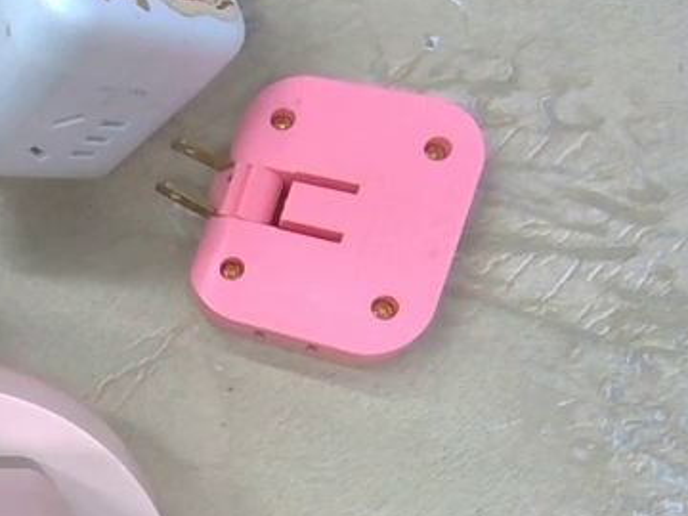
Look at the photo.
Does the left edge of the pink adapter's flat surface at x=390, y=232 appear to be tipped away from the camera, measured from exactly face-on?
No.

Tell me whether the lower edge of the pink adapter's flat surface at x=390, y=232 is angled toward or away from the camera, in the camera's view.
Toward the camera.

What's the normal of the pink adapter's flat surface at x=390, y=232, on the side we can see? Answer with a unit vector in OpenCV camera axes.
(0.11, -0.30, -0.95)

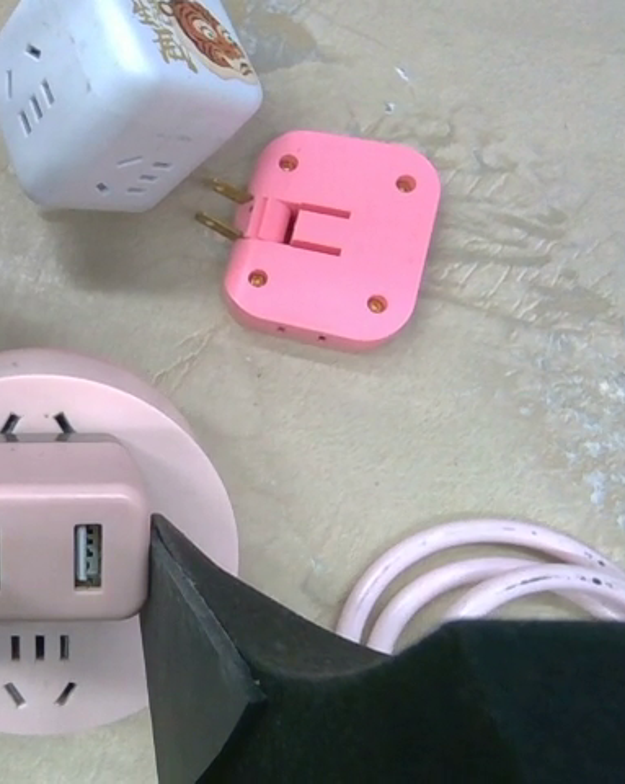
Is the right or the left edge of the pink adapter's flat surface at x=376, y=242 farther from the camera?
The right edge.

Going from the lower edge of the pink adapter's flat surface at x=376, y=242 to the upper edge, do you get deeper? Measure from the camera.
Yes.

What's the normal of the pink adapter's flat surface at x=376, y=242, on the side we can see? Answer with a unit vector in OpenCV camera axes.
(0.15, -0.19, -0.97)

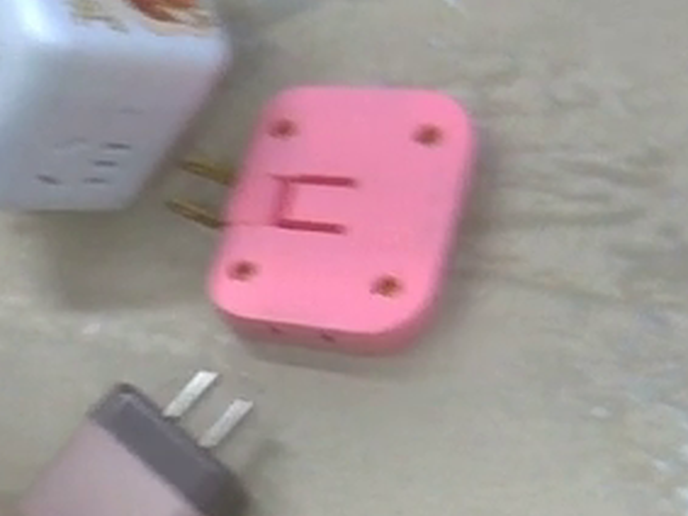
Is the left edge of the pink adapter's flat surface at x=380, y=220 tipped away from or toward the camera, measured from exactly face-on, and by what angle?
Away from the camera by 7°.

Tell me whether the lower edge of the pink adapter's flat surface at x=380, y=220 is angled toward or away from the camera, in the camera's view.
Toward the camera.

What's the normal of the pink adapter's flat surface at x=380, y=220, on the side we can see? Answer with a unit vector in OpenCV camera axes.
(-0.13, -0.43, -0.89)

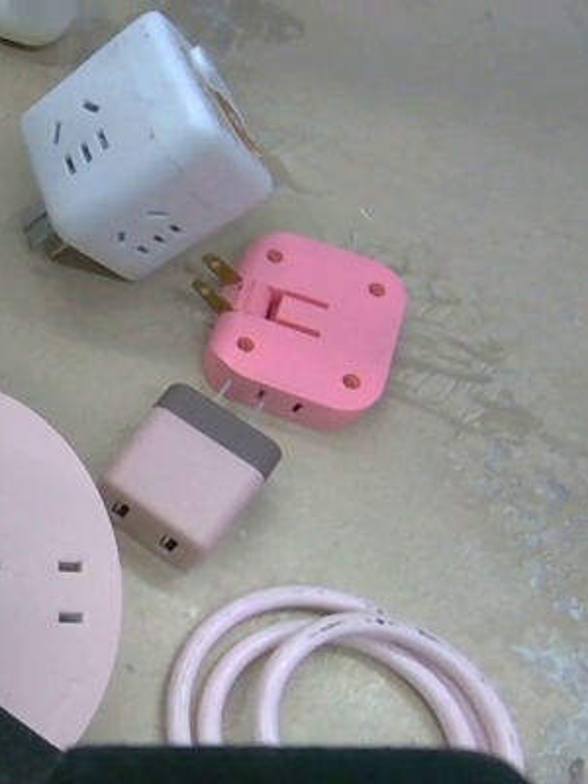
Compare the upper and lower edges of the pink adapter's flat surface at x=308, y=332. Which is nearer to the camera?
The lower edge.

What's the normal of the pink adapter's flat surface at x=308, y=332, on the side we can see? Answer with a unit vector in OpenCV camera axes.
(0.36, -0.47, -0.81)

